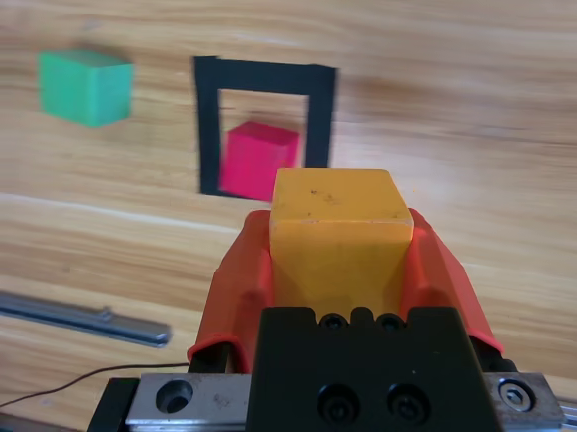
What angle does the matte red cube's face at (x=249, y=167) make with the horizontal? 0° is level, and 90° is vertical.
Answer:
5°.
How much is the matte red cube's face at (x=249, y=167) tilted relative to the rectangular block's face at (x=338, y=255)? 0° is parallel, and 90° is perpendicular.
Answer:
17°.
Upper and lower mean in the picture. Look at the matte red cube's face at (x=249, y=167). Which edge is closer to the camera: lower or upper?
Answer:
Upper.
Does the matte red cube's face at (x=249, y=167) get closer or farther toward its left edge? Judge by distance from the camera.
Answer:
Farther.
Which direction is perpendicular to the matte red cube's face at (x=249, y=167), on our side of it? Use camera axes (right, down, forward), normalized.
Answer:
(-0.32, 0.42, -0.85)
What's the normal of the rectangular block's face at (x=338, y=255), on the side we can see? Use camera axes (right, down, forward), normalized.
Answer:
(-0.03, 0.48, -0.87)
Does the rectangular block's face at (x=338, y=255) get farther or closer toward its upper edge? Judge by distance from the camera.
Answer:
Closer.
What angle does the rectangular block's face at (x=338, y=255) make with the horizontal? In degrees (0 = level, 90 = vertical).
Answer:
13°.
